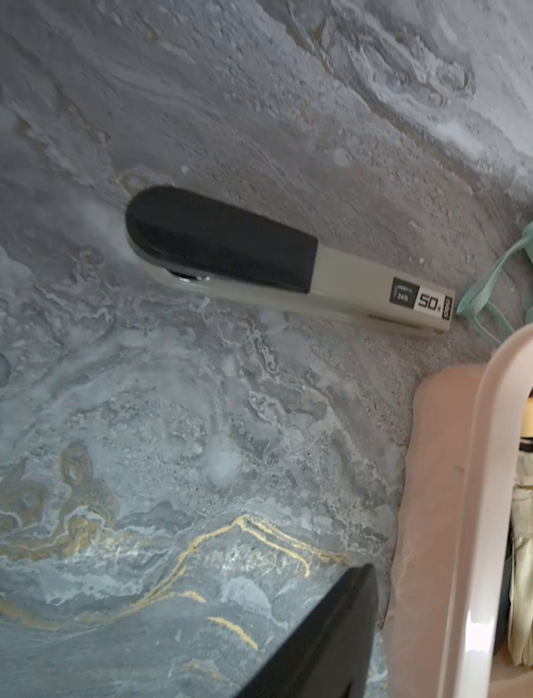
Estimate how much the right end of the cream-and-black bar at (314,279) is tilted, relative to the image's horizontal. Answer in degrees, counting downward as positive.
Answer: 16
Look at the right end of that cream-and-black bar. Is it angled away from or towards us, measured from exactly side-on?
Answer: Away from us
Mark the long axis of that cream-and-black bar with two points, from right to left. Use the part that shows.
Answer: (451,318) and (123,226)
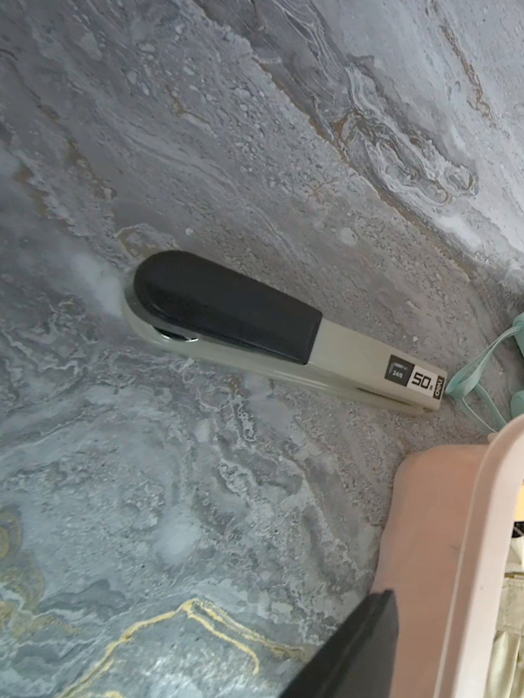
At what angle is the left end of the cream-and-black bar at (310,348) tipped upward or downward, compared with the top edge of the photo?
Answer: Upward by 20°
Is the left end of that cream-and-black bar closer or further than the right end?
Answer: Closer
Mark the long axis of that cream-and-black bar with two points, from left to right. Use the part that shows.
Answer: (128,283) and (442,396)
